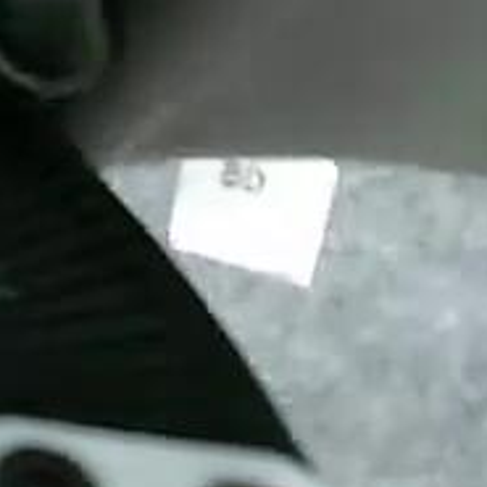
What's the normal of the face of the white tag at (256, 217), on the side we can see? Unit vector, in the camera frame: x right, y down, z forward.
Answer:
(0.34, 0.66, -0.67)
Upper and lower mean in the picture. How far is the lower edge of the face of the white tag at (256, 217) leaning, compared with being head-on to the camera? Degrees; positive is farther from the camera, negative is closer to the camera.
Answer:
44
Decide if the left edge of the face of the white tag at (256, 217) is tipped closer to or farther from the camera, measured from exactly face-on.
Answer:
closer to the camera
